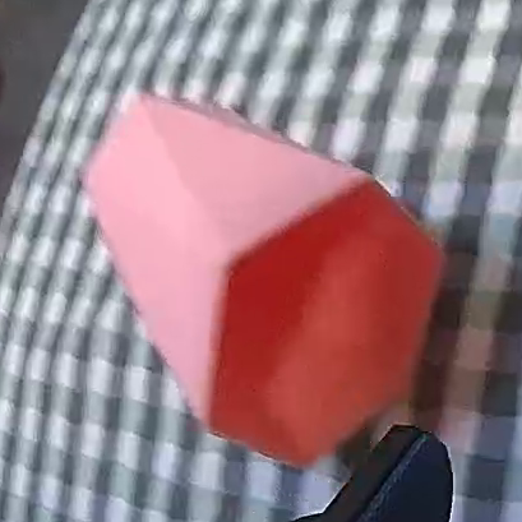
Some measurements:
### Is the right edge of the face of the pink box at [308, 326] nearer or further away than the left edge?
further away

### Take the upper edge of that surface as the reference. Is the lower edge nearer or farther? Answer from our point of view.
farther

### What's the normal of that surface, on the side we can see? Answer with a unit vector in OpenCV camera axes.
[0.49, 0.42, -0.76]

